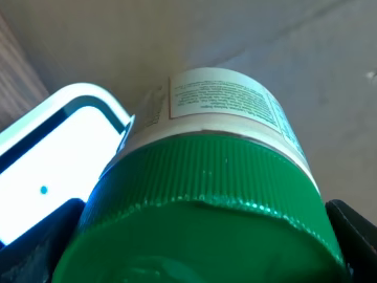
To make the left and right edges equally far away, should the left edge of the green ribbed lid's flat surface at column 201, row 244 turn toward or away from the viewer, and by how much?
Turn it 1° toward the viewer.
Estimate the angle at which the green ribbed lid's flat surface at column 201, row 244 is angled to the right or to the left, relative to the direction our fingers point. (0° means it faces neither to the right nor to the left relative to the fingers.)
1° to the right.
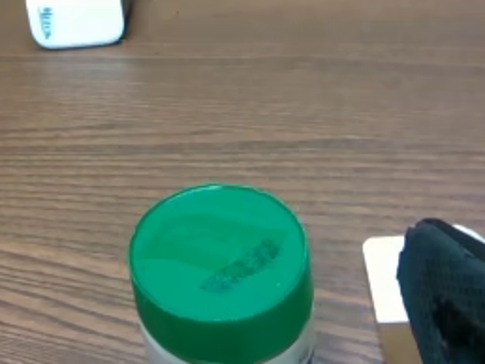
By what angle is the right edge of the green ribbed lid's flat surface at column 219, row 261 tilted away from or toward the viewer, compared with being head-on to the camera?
6° toward the viewer.
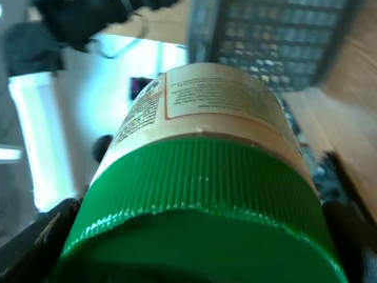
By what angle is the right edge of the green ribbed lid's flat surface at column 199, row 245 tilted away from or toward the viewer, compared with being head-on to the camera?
0°.
